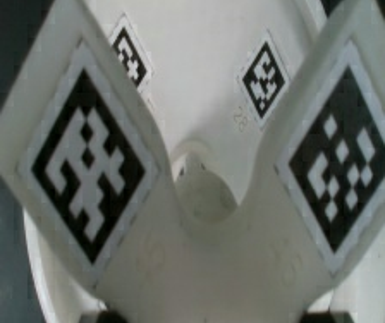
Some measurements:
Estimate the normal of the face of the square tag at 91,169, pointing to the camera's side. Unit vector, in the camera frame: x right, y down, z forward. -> (0.07, 0.26, -0.96)
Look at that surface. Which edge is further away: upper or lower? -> The lower edge
